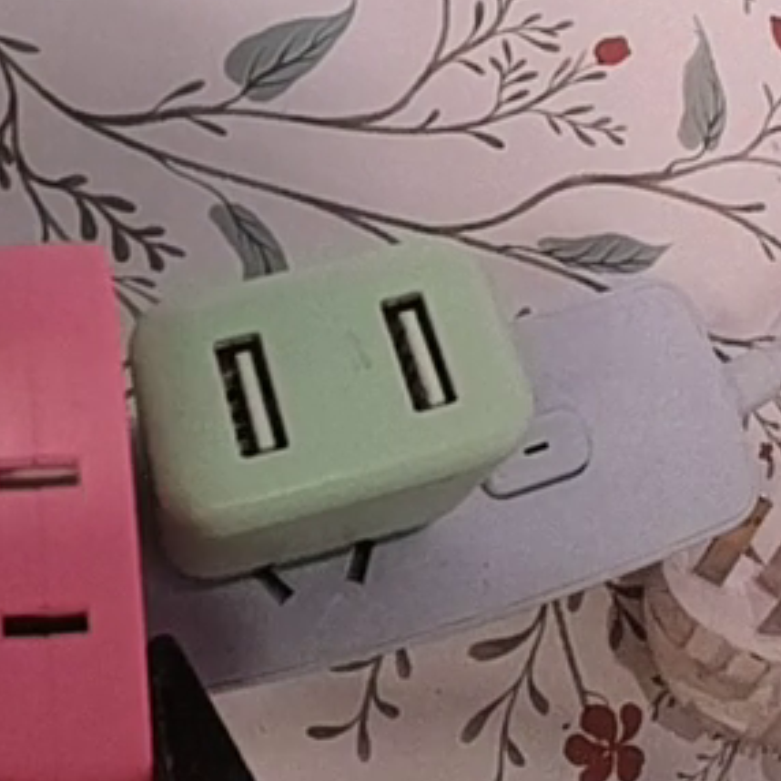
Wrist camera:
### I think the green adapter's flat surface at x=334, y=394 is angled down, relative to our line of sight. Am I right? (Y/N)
N

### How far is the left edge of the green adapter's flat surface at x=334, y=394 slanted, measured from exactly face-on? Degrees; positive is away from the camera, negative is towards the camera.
-7

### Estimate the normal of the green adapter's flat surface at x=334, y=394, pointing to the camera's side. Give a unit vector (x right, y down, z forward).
x=0.17, y=-0.28, z=-0.95

